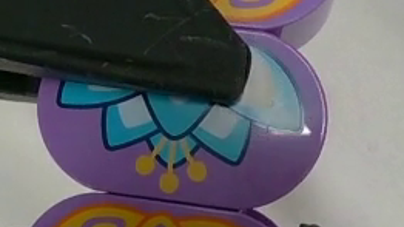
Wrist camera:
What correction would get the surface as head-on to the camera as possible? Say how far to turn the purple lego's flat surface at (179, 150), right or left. Turn it 8° right.
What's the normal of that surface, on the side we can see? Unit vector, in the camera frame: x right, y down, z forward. x=-0.10, y=-0.01, z=-0.99
